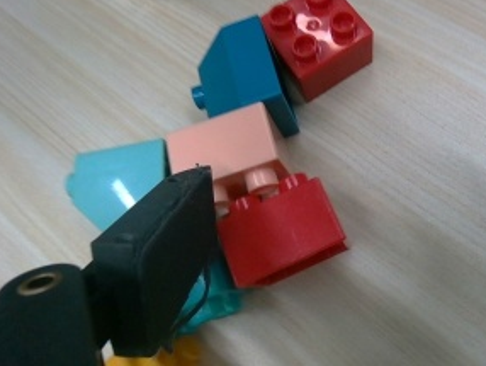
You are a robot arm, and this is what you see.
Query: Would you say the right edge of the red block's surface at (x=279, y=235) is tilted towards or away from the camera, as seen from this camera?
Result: towards
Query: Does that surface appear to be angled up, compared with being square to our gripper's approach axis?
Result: yes
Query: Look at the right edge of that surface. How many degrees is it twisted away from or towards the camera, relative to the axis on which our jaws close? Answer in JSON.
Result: {"direction": "towards", "degrees": 7}
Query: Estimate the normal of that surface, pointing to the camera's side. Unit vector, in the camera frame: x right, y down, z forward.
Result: [-0.33, -0.15, -0.93]
